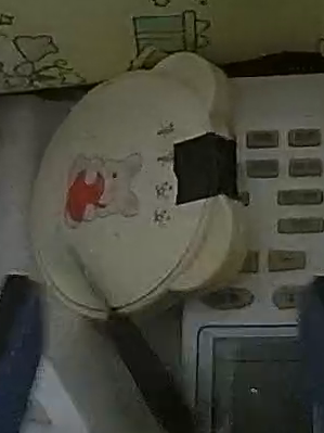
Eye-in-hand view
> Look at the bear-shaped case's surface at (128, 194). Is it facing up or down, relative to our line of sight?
Up.
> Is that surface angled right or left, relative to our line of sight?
Left.
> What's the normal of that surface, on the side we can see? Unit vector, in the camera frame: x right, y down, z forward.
[-0.63, -0.21, -0.75]
